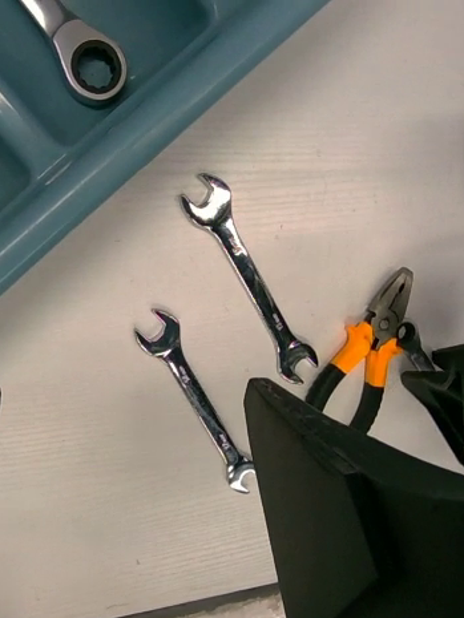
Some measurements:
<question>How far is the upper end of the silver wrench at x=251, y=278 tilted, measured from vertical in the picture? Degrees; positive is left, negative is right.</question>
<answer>29</answer>
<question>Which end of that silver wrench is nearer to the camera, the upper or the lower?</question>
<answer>The upper end.</answer>
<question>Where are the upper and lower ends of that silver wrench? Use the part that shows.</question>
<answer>x=195, y=177 and x=306, y=380</answer>
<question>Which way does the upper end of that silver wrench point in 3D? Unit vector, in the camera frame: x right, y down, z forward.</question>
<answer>[-0.46, -0.83, -0.32]</answer>
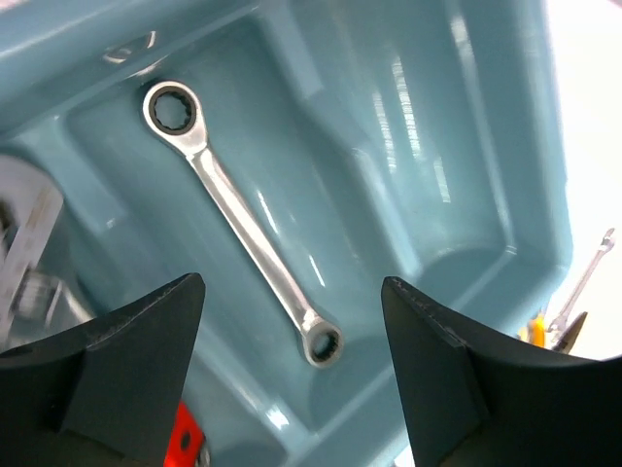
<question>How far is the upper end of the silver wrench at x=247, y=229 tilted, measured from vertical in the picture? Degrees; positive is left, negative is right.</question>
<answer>34</answer>
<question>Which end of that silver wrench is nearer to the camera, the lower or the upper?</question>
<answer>The upper end.</answer>
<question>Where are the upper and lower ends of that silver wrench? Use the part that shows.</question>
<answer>x=152, y=86 and x=335, y=360</answer>
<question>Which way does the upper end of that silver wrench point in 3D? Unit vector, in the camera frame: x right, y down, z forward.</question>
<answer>[-0.43, -0.76, -0.48]</answer>
